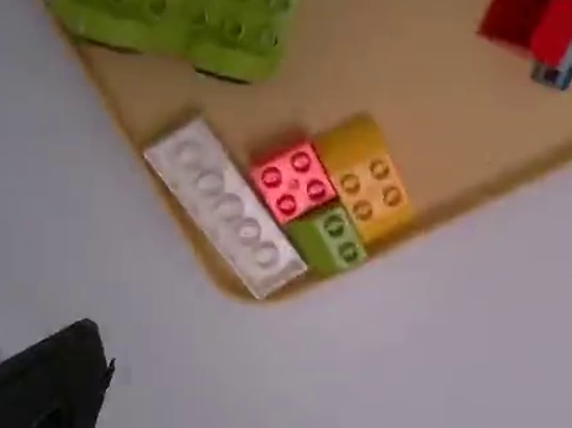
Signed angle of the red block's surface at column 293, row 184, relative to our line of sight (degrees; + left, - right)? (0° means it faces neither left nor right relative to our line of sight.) 3
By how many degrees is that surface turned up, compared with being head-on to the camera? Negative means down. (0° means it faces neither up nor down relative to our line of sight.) -13
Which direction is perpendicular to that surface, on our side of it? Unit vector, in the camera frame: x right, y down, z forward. x=-0.07, y=0.28, z=-0.96
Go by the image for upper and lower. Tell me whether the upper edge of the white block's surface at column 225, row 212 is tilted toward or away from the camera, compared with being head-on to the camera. toward
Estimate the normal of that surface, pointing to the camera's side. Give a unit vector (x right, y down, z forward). x=0.01, y=0.40, z=-0.92
